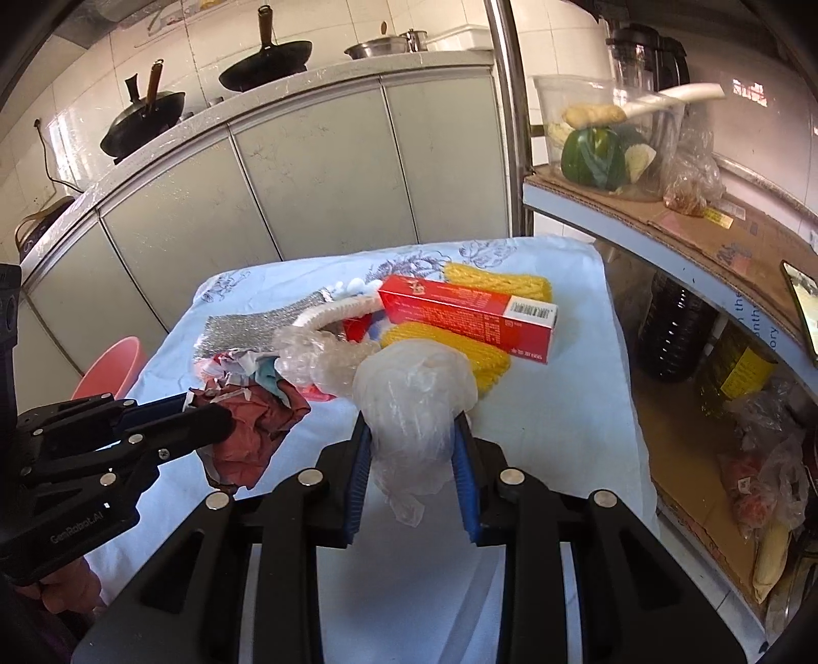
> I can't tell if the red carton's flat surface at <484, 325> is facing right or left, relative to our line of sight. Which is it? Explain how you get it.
Normal (right, down, forward): x=-0.48, y=0.69, z=-0.54
Result: Left.
